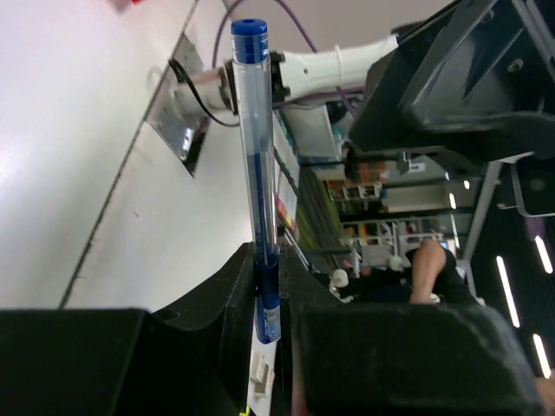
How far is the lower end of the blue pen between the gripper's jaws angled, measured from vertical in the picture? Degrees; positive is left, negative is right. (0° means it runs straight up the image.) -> -4
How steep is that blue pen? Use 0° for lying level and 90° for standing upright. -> 14 deg
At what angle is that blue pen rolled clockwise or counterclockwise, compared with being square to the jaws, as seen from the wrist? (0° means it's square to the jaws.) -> 1 deg counterclockwise
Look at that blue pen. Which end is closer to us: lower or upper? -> upper
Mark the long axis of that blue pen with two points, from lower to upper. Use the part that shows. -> (x=271, y=342) and (x=250, y=19)
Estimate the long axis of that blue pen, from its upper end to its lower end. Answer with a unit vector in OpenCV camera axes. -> x=0.02, y=0.81, z=0.59
